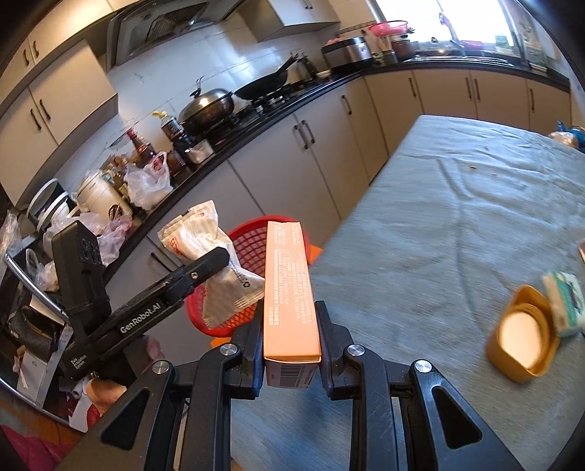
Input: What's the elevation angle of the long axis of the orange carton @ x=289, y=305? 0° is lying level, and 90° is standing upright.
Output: 6°
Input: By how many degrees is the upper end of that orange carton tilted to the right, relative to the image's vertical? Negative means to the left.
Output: -4
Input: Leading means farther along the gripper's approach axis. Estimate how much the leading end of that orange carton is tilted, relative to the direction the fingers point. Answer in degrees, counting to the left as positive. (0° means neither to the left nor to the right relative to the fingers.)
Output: 3
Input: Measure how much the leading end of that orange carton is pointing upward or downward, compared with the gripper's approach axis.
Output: 22° upward
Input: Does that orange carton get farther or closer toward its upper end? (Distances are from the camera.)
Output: farther
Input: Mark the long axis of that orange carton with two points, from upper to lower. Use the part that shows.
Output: x=284, y=220 and x=295, y=388
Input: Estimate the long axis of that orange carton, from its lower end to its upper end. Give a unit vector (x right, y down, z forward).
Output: (-0.06, -0.56, 0.83)
